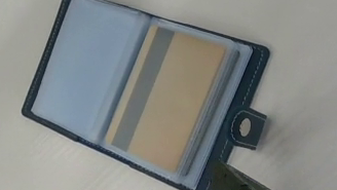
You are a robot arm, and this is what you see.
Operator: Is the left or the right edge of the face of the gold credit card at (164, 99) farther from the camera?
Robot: the left edge
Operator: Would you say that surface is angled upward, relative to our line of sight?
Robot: yep
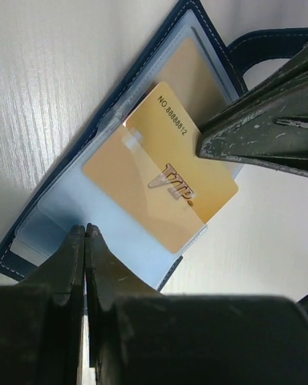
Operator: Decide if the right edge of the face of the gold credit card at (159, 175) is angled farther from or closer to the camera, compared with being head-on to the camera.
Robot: farther from the camera
